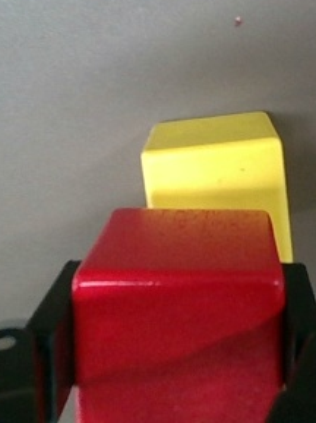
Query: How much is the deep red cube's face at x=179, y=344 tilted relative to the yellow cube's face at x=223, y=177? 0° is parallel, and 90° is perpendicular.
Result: 1 degree
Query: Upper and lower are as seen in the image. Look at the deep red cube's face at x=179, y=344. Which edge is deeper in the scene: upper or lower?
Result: the lower edge
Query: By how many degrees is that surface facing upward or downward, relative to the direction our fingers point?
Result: 0 degrees
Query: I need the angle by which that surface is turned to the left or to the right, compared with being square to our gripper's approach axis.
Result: 1 degree to the right
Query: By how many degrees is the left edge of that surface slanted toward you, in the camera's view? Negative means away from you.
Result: -3
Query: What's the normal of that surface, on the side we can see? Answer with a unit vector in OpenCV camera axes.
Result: (-0.08, 0.32, -0.94)
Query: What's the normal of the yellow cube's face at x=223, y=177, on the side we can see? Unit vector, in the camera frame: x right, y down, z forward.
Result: (-0.09, 0.33, -0.94)
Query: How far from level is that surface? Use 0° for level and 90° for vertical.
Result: 3 degrees
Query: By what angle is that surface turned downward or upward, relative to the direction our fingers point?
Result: 1 degree downward
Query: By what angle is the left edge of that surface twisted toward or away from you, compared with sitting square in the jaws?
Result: 1 degree toward me
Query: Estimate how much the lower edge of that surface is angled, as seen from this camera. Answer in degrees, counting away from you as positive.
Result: 16
